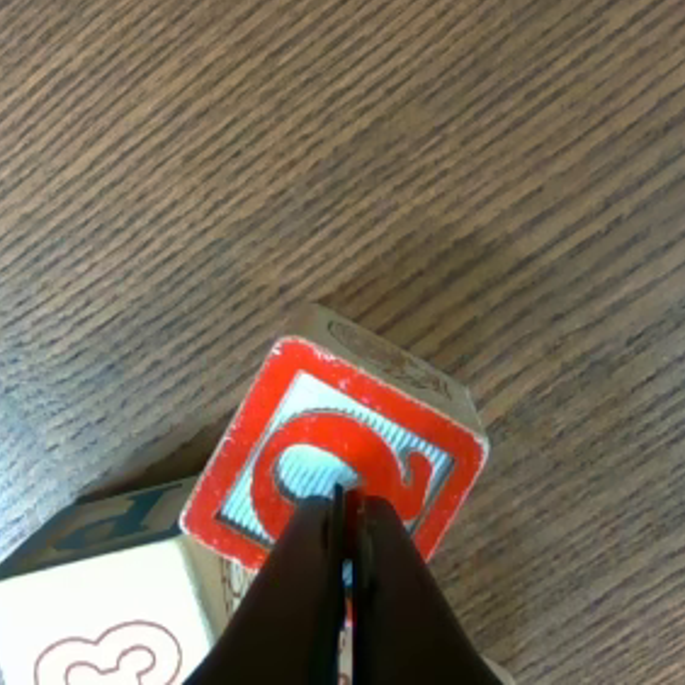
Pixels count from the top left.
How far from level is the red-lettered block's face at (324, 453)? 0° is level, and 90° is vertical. 1 degree
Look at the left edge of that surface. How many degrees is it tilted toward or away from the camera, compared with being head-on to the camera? 4 degrees away
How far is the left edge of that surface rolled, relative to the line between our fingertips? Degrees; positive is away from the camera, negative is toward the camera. 2
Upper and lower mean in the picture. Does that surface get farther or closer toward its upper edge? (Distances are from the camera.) closer
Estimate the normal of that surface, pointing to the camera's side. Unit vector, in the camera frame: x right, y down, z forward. x=-0.05, y=0.19, z=-0.98
